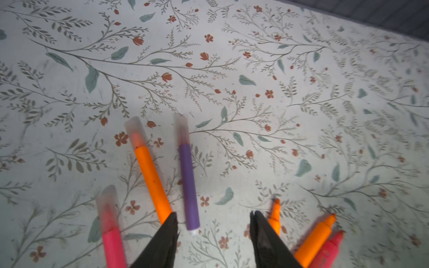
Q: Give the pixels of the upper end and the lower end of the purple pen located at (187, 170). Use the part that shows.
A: (181, 114) and (193, 235)
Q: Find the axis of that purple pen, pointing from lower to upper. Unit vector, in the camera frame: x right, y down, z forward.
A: x=-0.17, y=-0.93, z=0.33
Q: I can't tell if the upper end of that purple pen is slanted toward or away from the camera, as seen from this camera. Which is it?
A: Away
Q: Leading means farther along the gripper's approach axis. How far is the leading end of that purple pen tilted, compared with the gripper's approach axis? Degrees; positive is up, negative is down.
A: 43
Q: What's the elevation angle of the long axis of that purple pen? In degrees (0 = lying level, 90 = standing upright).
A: 4 degrees
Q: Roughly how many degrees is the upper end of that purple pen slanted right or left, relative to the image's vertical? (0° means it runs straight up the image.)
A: Left by 6 degrees
